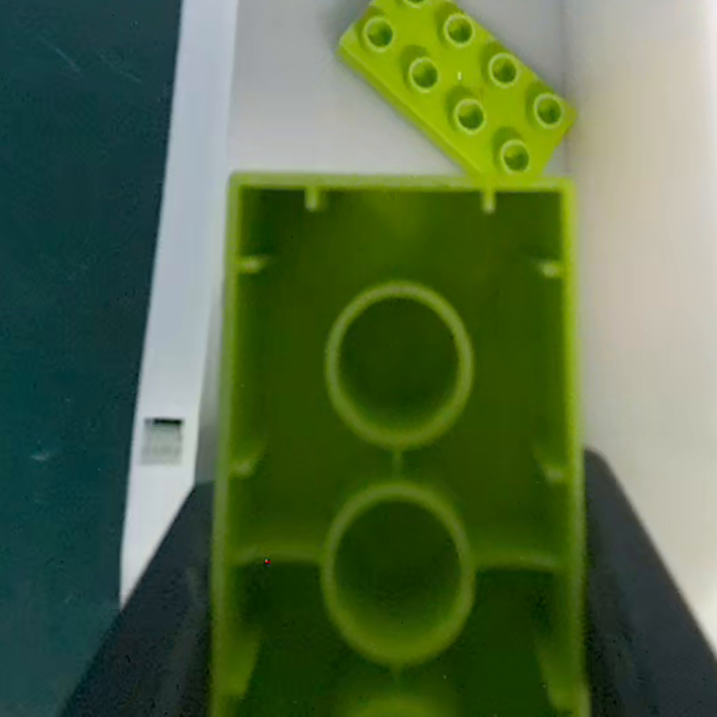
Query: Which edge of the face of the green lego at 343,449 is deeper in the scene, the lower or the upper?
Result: lower
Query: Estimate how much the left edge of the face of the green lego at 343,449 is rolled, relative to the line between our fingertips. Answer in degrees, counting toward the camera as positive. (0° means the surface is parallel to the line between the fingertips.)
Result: 4
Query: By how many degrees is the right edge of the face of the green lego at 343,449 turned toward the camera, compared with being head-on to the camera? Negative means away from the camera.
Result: -2
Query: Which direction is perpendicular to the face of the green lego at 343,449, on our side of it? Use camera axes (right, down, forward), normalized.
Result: x=0.05, y=0.12, z=-0.99
